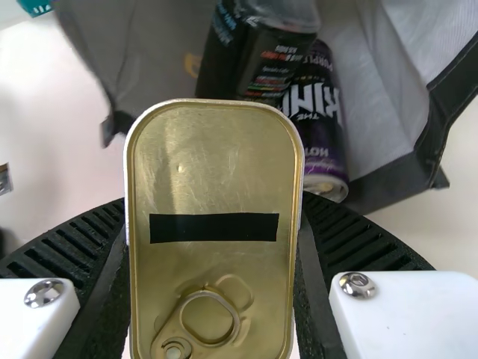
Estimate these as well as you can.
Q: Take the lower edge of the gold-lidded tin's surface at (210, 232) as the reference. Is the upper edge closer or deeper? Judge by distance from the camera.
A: Closer.
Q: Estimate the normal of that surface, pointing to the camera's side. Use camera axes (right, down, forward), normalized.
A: x=0.11, y=0.08, z=-0.99
